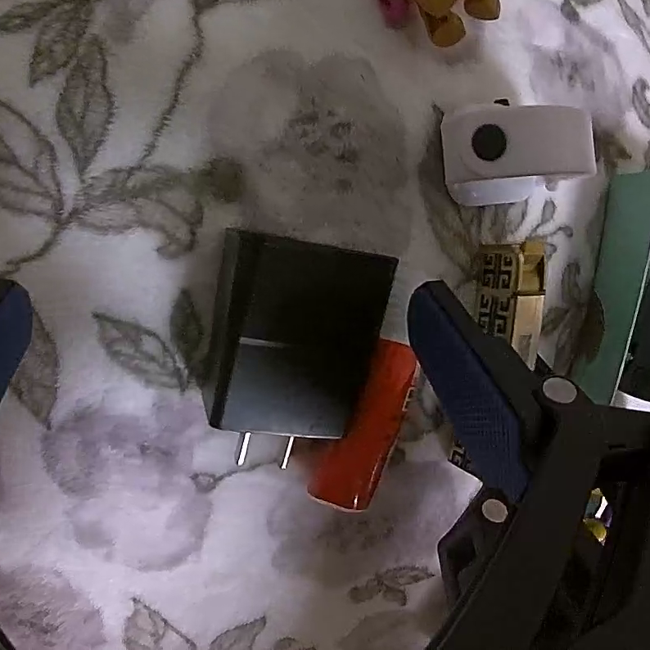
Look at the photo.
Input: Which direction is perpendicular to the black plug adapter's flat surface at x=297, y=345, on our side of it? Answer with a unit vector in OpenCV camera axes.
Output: (0.31, 0.32, -0.89)
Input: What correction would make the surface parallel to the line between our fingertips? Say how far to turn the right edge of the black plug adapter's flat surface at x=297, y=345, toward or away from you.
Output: Turn it toward me by 5 degrees.
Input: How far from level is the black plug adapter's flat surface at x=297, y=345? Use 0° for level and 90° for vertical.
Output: 8 degrees.
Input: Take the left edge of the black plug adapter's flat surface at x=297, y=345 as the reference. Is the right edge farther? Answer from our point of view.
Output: Yes.
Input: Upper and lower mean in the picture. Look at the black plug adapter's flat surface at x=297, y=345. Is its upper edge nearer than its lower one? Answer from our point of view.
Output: Yes.
